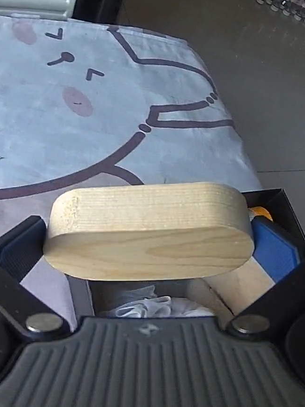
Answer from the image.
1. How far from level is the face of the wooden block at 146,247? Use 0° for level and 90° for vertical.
76°.
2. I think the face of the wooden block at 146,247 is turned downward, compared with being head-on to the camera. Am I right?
Yes.
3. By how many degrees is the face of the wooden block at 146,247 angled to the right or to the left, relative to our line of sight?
2° left.
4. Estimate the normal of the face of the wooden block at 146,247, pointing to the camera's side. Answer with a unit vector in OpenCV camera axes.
[-0.01, 0.72, -0.69]
